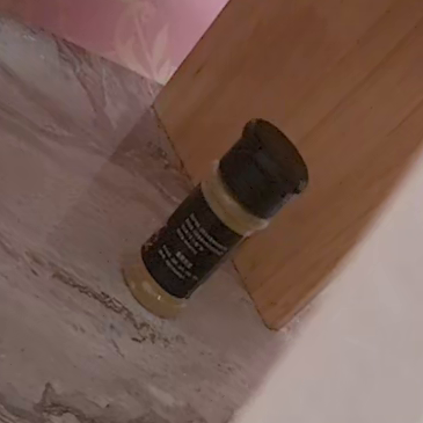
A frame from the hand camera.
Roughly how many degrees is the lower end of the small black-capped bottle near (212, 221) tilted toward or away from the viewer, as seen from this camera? 23 deg away.
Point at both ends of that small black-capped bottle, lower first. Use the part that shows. (137, 300) and (290, 140)
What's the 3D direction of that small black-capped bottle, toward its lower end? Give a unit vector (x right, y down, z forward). (-0.66, 0.64, 0.39)
